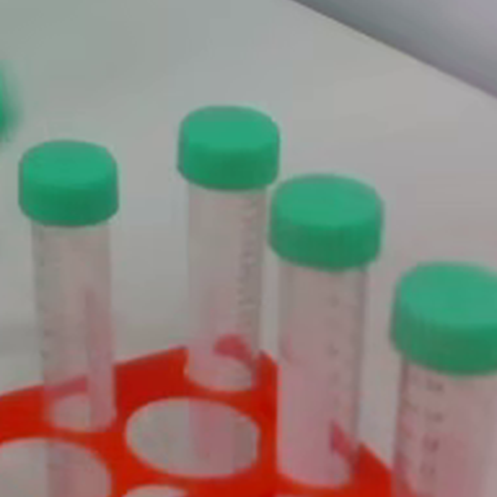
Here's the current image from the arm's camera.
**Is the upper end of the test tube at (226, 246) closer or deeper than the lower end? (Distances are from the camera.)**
closer

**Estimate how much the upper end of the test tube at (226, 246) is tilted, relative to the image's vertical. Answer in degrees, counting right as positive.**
2

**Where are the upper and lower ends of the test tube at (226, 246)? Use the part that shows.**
(230, 107) and (222, 388)

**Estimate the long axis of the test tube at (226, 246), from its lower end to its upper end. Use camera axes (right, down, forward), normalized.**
x=0.05, y=-0.82, z=-0.57

